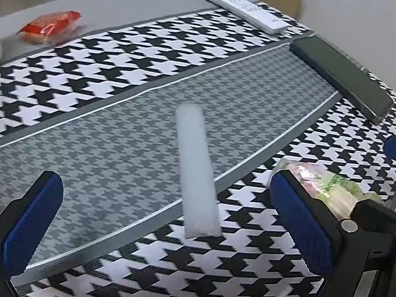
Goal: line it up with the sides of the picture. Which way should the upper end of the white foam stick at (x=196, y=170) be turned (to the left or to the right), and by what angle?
turn it 5° to the right
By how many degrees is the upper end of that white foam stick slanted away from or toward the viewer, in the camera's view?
30° away from the viewer
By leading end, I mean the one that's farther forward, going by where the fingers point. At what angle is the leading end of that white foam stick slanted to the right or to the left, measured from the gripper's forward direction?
1° to the left
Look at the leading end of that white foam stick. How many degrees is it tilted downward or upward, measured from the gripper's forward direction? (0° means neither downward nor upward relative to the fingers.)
30° upward
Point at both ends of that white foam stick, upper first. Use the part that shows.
(x=189, y=103) and (x=202, y=238)
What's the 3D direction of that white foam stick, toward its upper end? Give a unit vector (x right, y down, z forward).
(-0.10, -0.83, 0.55)
